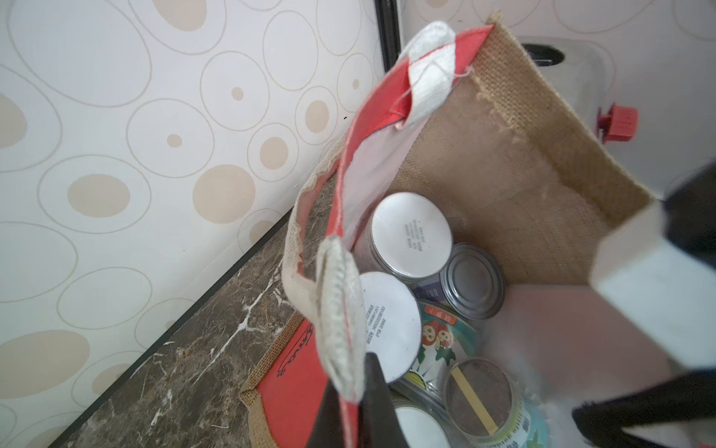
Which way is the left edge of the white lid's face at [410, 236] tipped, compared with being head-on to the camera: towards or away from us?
towards
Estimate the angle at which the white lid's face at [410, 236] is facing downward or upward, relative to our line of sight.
up by 21°
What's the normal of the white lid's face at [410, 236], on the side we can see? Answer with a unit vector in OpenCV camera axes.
x=0.11, y=-0.39, z=-0.91
